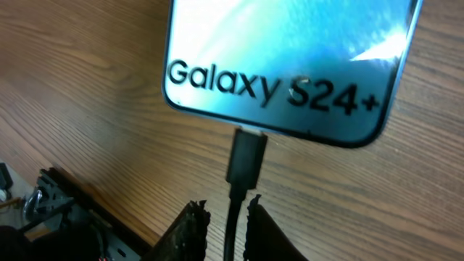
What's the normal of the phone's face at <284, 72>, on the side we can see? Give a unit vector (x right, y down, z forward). [-0.26, 0.11, -0.96]
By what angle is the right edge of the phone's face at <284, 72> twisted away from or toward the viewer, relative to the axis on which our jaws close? 15 degrees toward
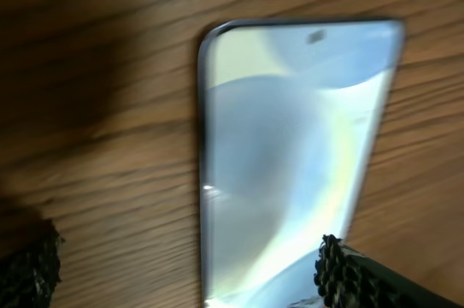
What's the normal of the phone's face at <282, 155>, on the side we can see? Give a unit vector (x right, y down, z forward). [0.45, 0.40, -0.80]
